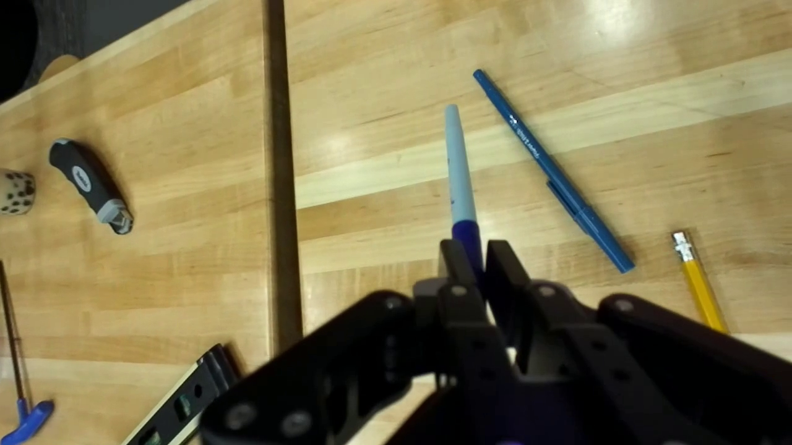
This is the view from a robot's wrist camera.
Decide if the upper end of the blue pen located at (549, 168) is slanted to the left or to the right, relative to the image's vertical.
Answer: left
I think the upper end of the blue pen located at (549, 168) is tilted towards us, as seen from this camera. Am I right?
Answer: no
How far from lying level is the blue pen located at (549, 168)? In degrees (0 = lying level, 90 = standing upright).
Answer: 2 degrees
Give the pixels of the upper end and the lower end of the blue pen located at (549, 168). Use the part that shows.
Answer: (476, 70) and (627, 271)
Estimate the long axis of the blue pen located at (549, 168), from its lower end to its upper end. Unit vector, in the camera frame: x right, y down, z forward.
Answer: [-0.46, -0.81, 0.36]
